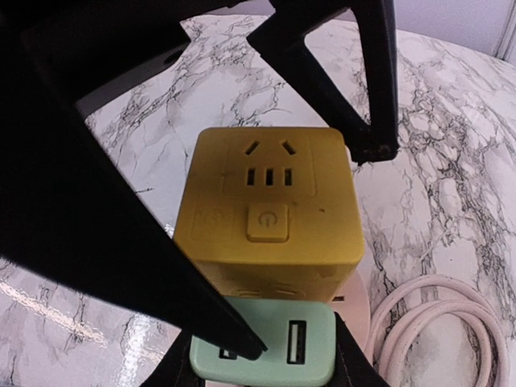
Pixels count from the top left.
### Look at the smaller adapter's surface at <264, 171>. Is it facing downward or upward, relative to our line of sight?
up

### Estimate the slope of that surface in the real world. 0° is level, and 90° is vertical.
0 deg

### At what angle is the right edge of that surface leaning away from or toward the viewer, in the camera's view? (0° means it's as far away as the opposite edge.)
2 deg toward

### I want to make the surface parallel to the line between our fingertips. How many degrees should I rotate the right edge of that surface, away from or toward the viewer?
turn it 3 deg away from the viewer

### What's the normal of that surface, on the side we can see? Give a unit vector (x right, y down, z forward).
(-0.04, -0.59, -0.81)

